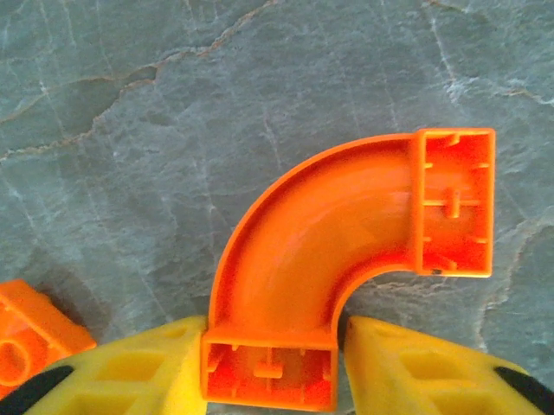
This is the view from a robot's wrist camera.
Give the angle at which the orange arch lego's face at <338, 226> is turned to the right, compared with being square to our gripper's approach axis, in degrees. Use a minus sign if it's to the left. -7
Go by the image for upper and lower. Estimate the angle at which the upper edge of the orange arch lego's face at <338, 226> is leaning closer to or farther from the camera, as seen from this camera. 5° closer to the camera
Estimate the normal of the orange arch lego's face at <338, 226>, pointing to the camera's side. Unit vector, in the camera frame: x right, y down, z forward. [-0.13, 0.03, -0.99]
